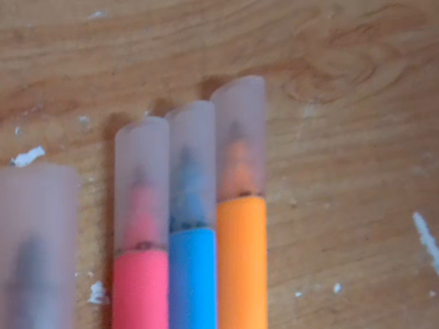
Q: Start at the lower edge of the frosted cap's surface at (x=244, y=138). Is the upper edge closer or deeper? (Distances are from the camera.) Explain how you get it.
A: Normal (right, down, forward): (0.45, -0.44, -0.78)
Result: deeper
